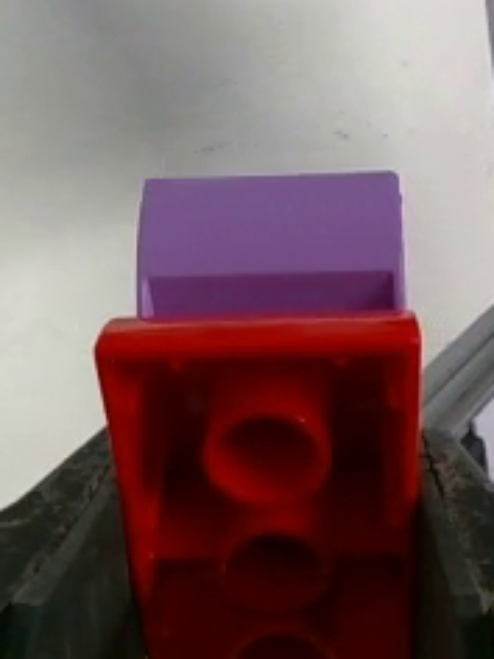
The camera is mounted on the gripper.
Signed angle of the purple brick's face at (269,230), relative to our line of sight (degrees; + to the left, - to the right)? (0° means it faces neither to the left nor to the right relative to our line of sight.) 3
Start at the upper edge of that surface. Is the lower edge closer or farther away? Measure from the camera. closer
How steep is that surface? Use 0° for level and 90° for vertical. 66 degrees
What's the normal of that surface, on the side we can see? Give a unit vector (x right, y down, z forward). (-0.07, -0.49, -0.87)
